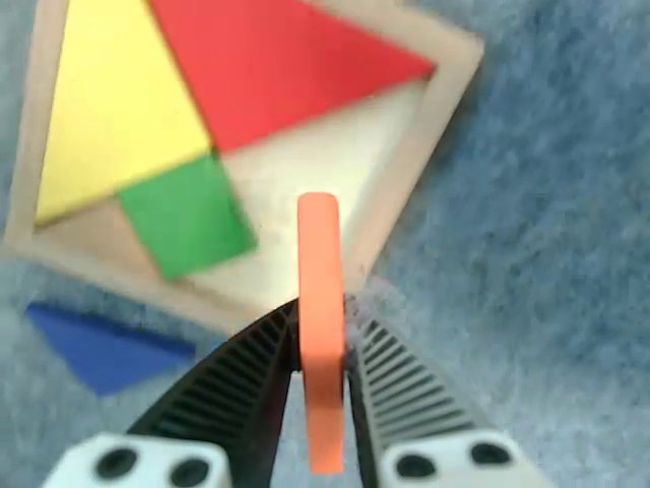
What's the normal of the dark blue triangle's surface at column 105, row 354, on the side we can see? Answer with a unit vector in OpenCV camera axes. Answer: [-0.04, 0.41, -0.91]
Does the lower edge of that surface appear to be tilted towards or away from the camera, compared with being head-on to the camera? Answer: away
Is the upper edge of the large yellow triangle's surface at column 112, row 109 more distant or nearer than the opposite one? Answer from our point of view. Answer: nearer
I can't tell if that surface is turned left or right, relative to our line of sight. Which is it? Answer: left
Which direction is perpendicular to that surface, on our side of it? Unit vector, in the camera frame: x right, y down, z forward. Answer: [-0.08, 0.39, -0.92]
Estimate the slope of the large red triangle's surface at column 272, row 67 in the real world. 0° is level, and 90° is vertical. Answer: 3 degrees
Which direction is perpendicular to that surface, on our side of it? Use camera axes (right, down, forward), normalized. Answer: [-0.07, 0.39, -0.92]
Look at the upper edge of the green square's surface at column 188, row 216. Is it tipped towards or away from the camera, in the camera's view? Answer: towards
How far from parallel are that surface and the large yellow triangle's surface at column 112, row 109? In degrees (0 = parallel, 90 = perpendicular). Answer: 1 degree
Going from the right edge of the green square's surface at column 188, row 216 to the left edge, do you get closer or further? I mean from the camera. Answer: further
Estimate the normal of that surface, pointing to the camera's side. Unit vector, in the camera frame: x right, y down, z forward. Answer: [-0.08, 0.40, -0.91]
